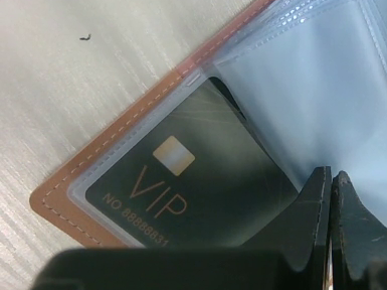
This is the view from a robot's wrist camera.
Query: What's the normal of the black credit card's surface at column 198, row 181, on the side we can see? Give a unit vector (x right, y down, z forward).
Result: x=0.10, y=0.18, z=-0.98
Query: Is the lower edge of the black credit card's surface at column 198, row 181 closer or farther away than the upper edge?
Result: farther away
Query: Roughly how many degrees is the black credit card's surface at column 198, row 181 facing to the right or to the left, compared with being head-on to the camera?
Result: right by 7 deg
